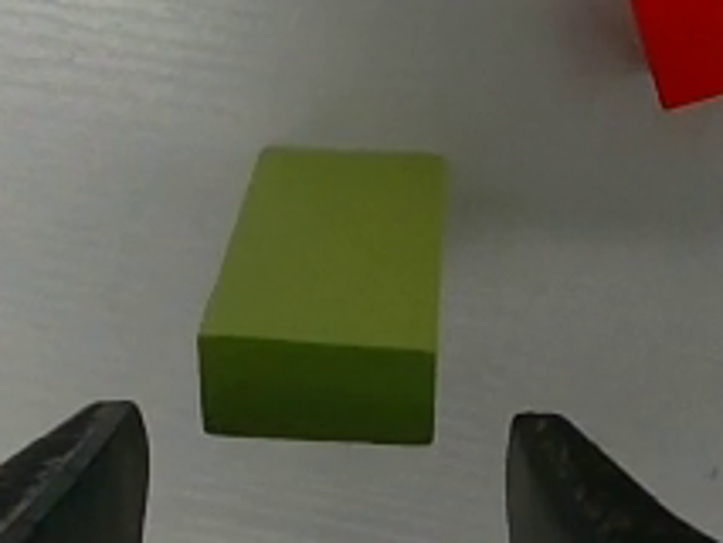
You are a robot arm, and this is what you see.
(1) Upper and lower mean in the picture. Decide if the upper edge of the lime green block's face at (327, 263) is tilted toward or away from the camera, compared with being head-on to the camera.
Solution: away from the camera
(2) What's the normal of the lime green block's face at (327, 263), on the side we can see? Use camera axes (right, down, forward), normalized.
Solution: [0.04, -0.88, -0.48]
